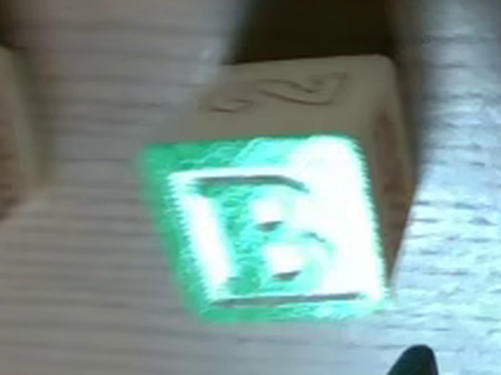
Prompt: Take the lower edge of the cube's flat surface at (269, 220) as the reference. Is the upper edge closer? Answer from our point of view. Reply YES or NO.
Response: YES

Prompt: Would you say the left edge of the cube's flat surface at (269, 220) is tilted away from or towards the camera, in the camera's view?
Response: away from the camera

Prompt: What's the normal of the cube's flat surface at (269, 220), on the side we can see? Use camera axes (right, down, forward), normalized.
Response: (-0.33, 0.47, -0.82)

